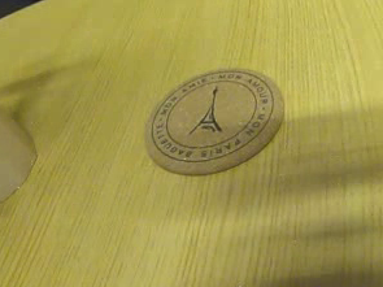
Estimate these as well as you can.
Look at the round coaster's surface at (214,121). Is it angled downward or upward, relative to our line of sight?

up

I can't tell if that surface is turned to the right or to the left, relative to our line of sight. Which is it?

left

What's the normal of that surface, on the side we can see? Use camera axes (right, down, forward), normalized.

[-0.39, -0.61, -0.69]

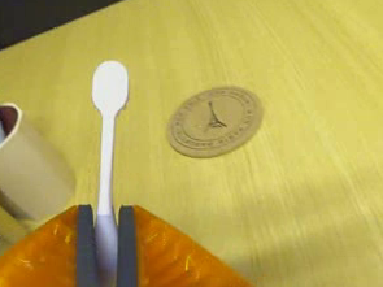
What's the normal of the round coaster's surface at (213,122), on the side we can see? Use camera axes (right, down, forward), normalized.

[-0.34, -0.59, -0.73]

